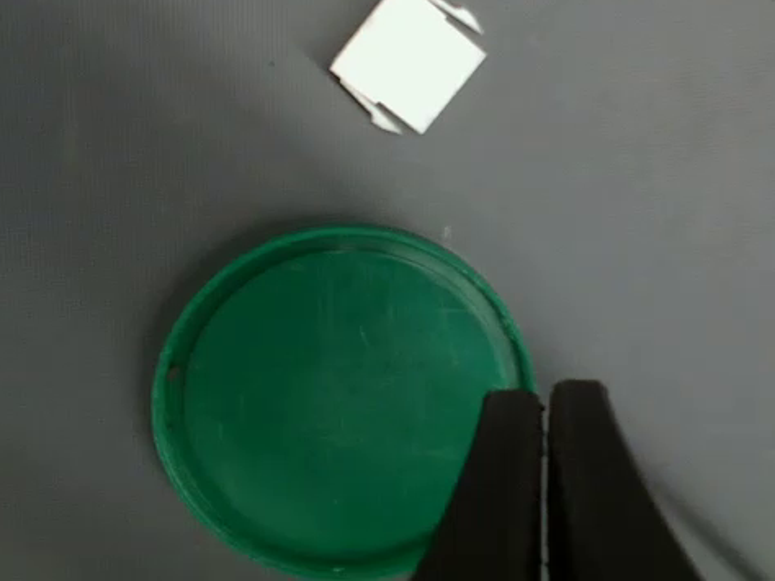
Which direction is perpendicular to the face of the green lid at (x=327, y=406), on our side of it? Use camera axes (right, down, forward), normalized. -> [0.01, 0.30, -0.95]
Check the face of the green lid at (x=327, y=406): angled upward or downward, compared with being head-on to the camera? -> Down.
